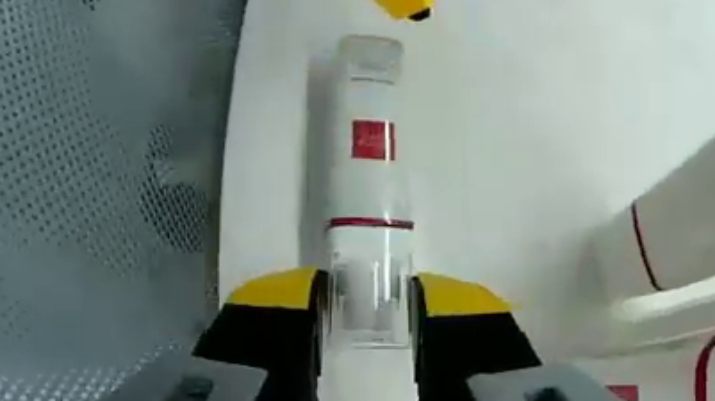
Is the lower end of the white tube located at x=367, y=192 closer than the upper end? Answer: yes
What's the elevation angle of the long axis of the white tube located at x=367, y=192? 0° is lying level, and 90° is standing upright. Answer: 6°
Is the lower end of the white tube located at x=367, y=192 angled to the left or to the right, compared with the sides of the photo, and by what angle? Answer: right by 2°
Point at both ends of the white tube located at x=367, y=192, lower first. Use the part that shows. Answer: x=372, y=347 and x=363, y=36
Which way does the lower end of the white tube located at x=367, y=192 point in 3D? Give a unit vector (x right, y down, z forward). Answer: [0.02, 0.97, -0.25]
